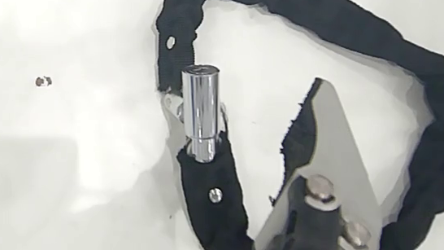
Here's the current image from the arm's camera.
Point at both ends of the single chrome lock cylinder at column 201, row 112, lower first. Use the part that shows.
column 203, row 162 and column 198, row 64
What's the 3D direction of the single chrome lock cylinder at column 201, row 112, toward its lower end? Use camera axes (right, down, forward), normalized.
(0.01, 0.85, 0.53)
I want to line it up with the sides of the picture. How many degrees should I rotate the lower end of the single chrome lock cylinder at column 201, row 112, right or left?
turn it 3 degrees left
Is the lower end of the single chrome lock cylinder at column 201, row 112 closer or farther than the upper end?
farther
